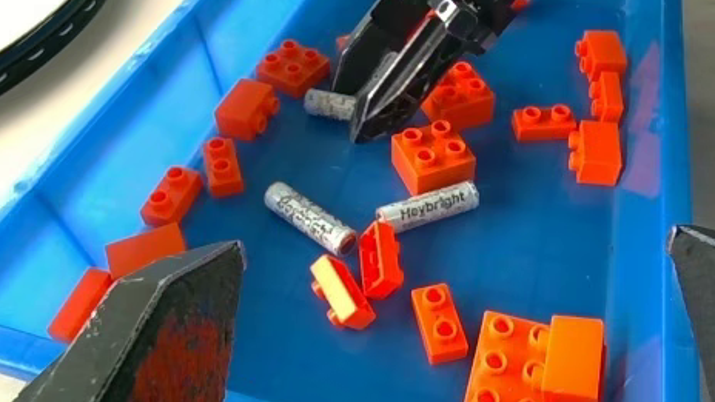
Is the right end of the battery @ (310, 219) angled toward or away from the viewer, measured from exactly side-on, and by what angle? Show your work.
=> Ends: right (351, 248); left (268, 189)
Axis, left to right (right, down, forward): [0.74, 0.49, -0.46]
Result: Toward by 31°.
